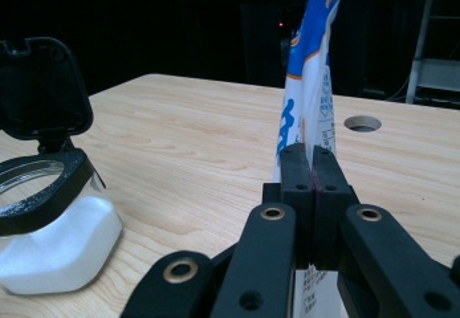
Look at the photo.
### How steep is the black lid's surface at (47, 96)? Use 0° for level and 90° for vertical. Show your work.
Normal (right, down, forward): (-0.05, 0.36, -0.93)
Up: (-0.18, -0.83, -0.53)
Result: 78°

